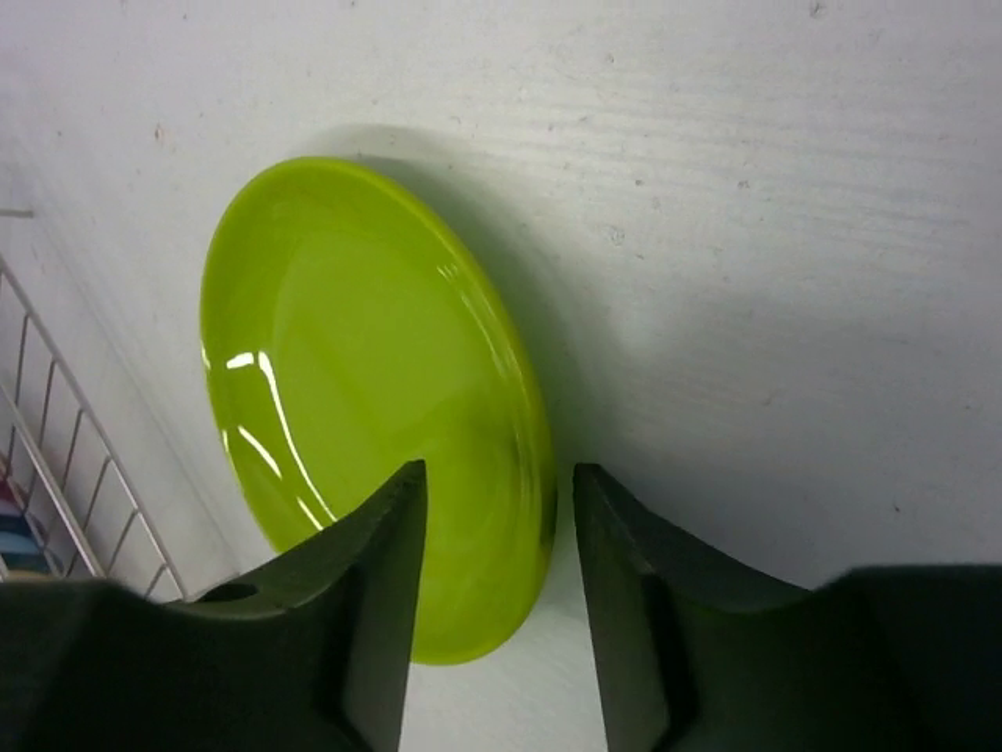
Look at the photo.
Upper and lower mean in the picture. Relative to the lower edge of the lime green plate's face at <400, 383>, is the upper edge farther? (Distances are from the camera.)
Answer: No
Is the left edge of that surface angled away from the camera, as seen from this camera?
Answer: Yes
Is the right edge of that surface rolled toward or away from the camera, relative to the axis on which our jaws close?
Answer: Toward the camera
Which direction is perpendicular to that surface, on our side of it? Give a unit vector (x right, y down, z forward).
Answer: x=-0.61, y=0.27, z=-0.75
